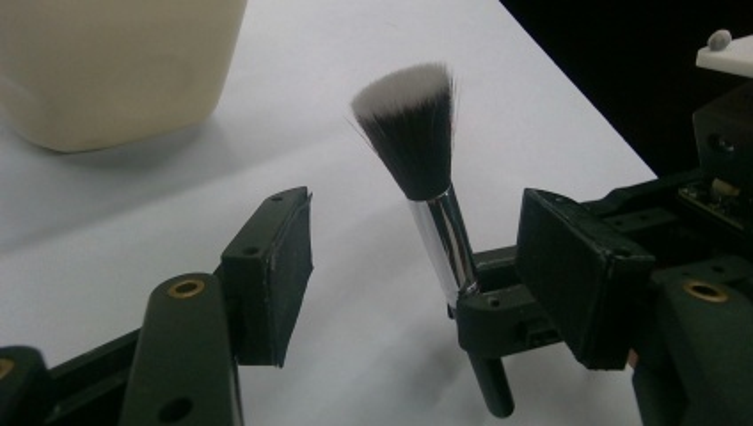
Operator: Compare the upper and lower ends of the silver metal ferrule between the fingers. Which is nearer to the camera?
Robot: Upper.
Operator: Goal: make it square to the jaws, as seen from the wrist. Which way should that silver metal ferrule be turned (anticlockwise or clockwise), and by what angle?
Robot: Turn it clockwise by 20 degrees.
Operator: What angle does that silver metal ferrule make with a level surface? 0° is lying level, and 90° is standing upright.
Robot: 36 degrees.
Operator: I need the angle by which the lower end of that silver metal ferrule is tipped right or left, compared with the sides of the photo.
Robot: Right by 17 degrees.
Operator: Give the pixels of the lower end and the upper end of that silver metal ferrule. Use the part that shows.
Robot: x=465, y=303 and x=431, y=192
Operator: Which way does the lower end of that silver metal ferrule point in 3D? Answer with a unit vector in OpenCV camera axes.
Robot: (0.33, 0.81, 0.49)
